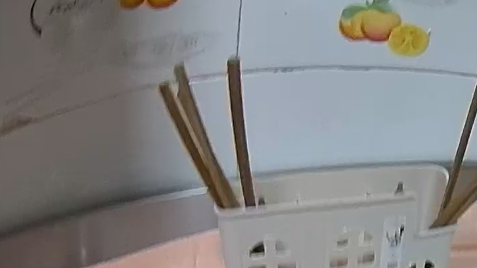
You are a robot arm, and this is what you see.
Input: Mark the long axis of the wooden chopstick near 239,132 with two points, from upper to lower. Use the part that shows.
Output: 233,57 and 250,207
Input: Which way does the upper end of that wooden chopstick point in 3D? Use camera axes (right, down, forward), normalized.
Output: [-0.16, -0.91, -0.38]
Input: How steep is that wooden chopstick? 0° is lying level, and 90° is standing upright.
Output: 78 degrees
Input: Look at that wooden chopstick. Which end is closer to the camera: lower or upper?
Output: upper
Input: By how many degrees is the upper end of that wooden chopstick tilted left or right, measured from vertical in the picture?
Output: left by 7 degrees
